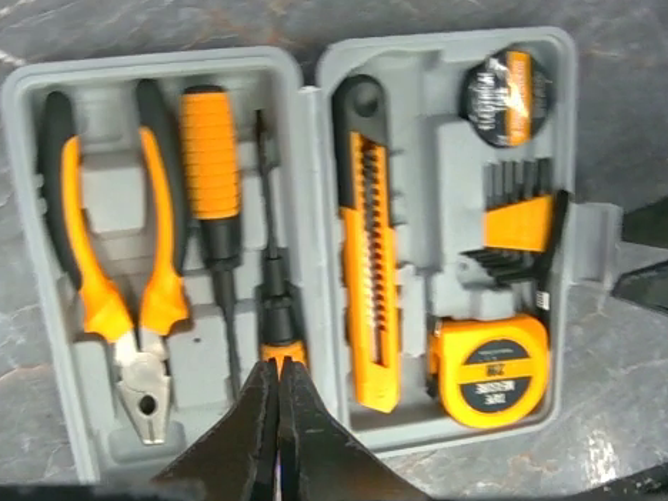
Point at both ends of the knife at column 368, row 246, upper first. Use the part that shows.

column 356, row 75 and column 379, row 412

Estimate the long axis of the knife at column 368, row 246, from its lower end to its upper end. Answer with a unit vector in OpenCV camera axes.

(-0.08, -0.98, -0.20)

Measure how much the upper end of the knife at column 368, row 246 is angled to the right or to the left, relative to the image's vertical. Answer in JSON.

{"direction": "left", "degrees": 4}

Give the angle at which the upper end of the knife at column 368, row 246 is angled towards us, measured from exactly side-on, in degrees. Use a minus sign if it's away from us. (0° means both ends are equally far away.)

12

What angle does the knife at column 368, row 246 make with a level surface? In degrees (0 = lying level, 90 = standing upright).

1°

